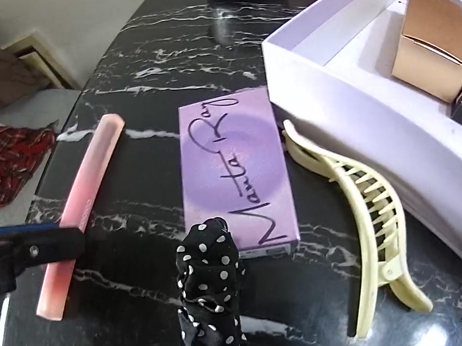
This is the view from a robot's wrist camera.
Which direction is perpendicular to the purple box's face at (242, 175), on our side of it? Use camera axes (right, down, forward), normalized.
x=-0.20, y=-0.45, z=-0.87
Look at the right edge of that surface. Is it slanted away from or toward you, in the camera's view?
Toward.
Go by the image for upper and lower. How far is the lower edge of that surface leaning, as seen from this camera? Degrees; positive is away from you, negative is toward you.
-27
